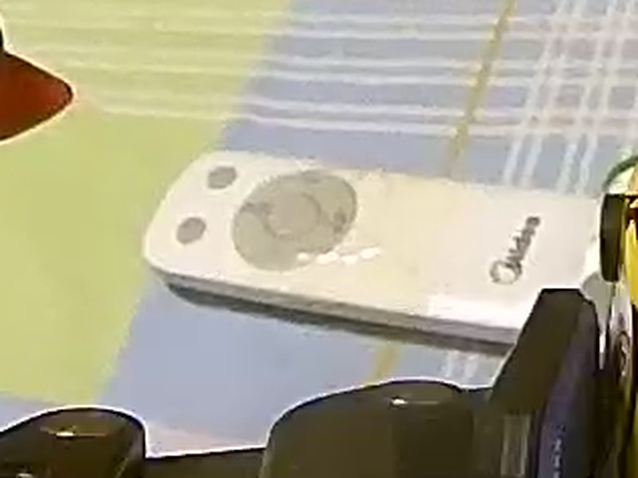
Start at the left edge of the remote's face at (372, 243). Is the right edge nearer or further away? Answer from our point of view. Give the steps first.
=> Normal (right, down, forward): (-0.33, -0.59, -0.74)
Result: Nearer.
